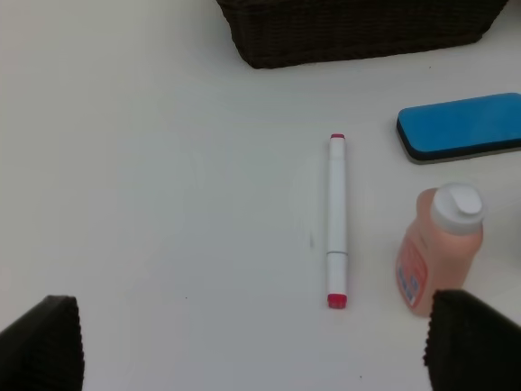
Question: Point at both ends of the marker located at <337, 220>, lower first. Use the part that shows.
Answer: <337, 308> and <337, 134>

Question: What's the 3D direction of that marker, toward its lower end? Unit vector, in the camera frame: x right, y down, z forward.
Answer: x=-0.09, y=0.79, z=-0.60

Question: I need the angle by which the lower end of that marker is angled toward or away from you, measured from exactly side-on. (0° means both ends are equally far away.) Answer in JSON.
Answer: {"direction": "toward", "degrees": 36}

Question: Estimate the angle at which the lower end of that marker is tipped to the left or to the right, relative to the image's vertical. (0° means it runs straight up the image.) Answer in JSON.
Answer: {"direction": "none", "degrees": 0}

